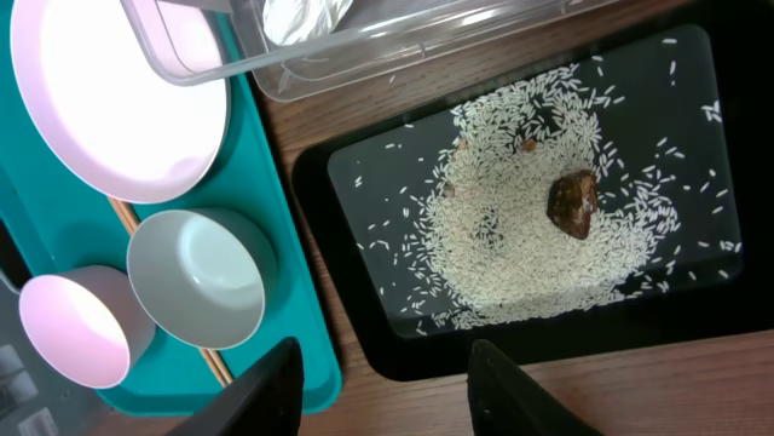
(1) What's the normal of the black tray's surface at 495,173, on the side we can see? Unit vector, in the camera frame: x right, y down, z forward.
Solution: [-0.22, 0.33, -0.92]
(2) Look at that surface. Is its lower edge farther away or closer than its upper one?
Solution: Farther away.
